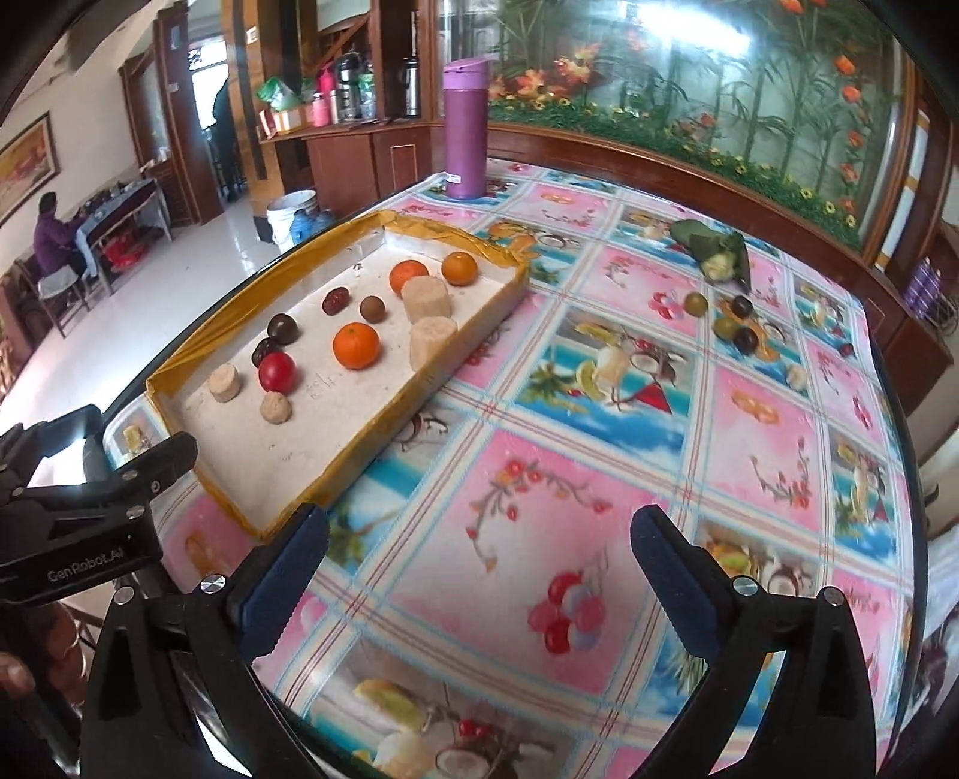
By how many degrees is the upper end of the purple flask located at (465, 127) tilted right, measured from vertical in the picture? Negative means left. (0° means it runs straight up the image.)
1
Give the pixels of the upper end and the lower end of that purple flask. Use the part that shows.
(466, 57) and (465, 199)
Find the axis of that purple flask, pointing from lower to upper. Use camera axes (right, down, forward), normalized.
x=0.02, y=-0.66, z=-0.75
